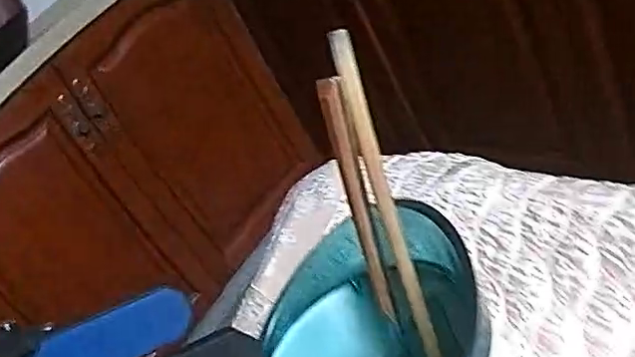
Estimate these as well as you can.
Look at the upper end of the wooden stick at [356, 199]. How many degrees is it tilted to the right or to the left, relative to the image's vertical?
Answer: 15 degrees to the left.
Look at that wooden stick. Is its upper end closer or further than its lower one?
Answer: Closer.
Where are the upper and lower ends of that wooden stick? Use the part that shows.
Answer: [326, 77] and [391, 321]
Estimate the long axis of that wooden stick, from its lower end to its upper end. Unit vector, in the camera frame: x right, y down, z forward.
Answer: (-0.27, -0.93, -0.23)
